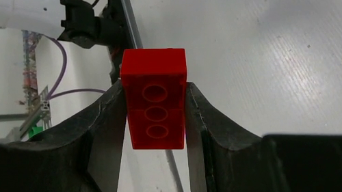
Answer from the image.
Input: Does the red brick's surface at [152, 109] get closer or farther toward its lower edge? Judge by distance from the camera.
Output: farther
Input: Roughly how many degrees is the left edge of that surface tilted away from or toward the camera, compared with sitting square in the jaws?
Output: toward by 1 degree
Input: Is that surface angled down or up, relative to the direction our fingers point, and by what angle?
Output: up by 13 degrees
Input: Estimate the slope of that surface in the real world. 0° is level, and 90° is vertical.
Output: 63 degrees
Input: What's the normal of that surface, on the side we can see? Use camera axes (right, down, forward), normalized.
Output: [0.03, 0.72, -0.69]
